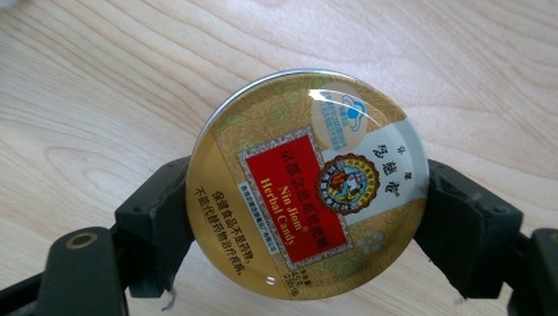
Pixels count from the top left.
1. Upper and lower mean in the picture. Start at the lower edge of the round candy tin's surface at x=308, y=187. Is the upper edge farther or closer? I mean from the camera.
Closer
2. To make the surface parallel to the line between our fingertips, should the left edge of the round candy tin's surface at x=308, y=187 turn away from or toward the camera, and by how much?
Turn it 1 deg away from the camera
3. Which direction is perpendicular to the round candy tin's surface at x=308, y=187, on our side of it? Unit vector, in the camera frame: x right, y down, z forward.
(0.03, 0.27, -0.96)
